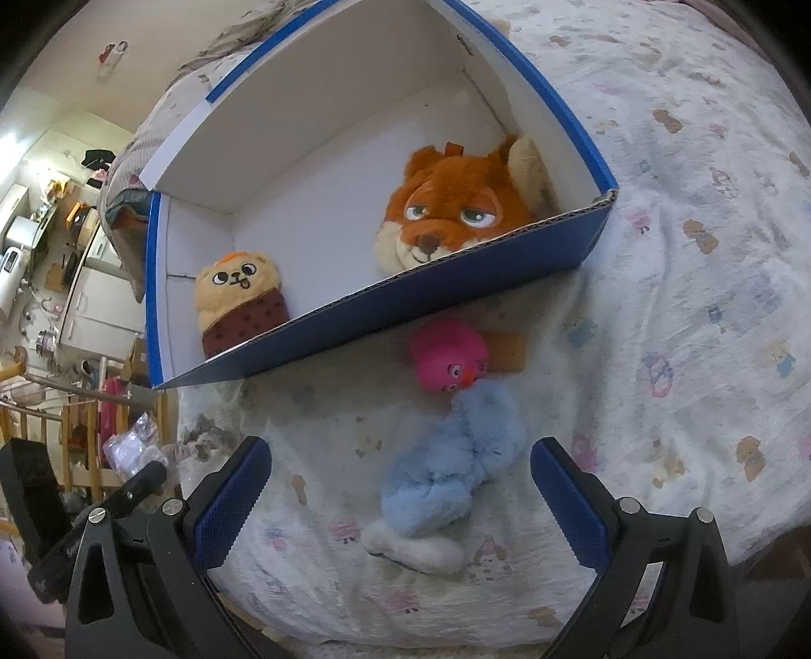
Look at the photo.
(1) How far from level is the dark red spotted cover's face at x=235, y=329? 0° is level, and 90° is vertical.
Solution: 38 degrees
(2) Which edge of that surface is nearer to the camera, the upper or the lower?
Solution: lower
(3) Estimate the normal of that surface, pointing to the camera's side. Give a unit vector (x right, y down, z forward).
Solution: x=0.16, y=-0.27, z=-0.95
